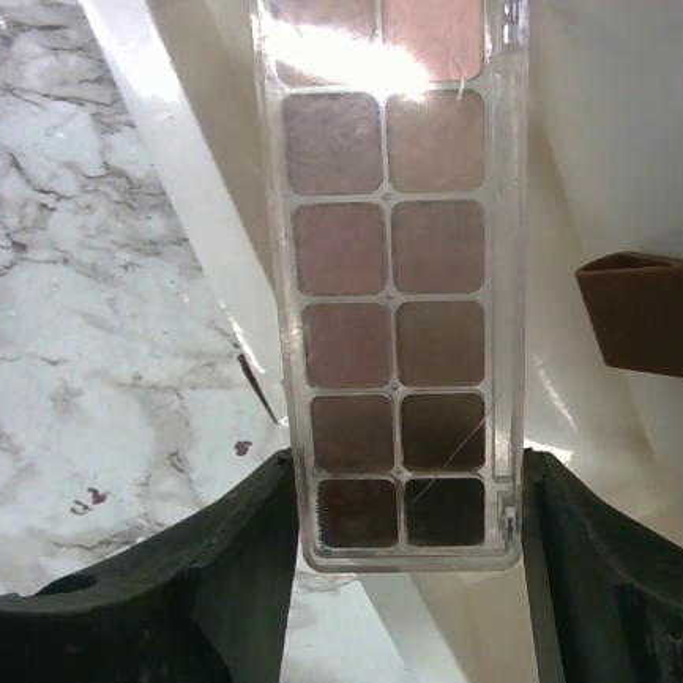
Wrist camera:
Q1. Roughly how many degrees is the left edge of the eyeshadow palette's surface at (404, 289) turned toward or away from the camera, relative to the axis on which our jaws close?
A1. 0 degrees

